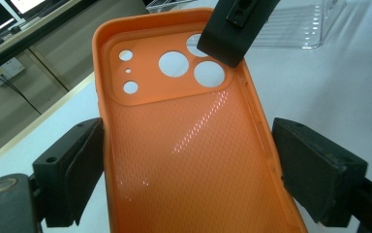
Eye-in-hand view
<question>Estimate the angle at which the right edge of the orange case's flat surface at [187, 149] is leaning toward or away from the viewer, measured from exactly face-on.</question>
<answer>6° away from the viewer</answer>
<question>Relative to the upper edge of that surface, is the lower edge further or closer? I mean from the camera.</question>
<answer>Closer</answer>
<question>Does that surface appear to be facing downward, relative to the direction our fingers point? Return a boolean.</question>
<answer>False</answer>
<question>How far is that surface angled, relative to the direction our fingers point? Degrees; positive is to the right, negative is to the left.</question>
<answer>0</answer>
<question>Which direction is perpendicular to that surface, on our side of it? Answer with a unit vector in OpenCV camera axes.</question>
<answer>[0.09, -0.35, -0.93]</answer>
